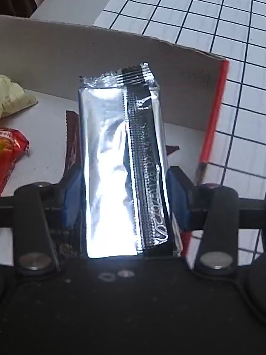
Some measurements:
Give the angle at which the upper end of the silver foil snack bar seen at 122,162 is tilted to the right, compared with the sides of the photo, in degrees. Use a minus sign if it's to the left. -5
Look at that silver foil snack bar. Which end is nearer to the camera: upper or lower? lower
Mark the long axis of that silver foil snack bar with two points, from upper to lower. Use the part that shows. 114,64 and 131,258
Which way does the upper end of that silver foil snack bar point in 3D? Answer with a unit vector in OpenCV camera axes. (-0.10, -0.94, 0.32)
